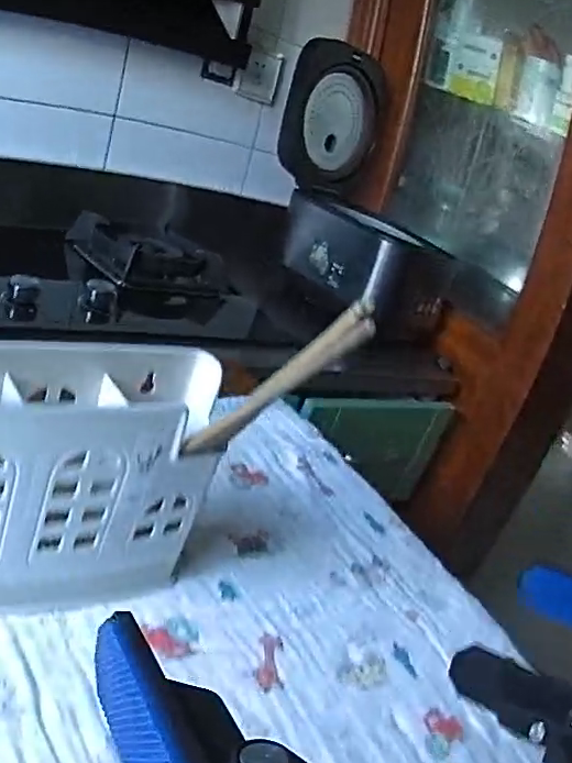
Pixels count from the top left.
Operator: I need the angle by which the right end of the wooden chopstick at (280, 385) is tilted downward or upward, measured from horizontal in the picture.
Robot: up by 38 degrees
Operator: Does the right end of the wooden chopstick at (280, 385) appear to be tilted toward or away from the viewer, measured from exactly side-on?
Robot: toward
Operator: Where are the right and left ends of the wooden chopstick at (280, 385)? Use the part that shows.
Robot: (373, 311) and (184, 458)
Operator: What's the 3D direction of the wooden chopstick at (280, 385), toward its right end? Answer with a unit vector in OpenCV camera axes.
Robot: (0.70, -0.52, -0.49)
